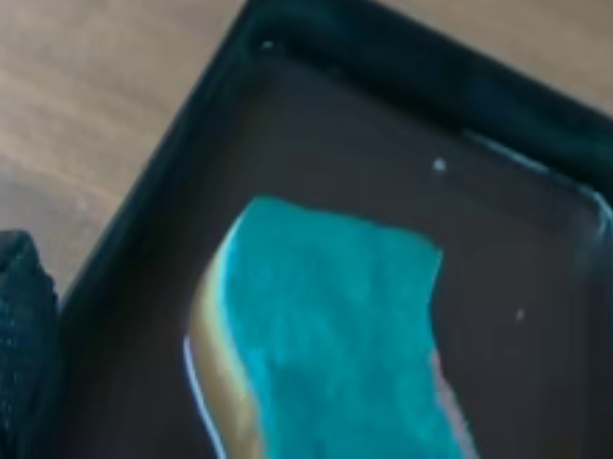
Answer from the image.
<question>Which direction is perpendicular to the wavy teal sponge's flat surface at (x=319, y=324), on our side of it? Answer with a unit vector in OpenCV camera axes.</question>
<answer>x=0.35, y=-0.53, z=-0.78</answer>
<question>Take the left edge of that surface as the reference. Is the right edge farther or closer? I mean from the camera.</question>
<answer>Farther</answer>
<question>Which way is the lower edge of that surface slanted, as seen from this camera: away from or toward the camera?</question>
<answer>Toward</answer>
